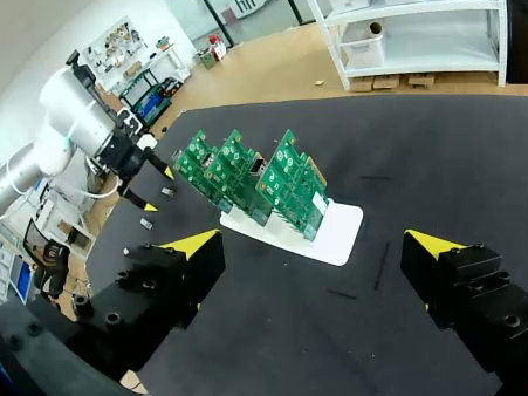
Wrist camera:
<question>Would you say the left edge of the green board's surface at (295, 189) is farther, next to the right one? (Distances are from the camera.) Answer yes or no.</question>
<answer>no</answer>
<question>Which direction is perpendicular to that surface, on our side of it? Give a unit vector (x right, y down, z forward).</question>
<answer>x=0.74, y=0.18, z=-0.65</answer>
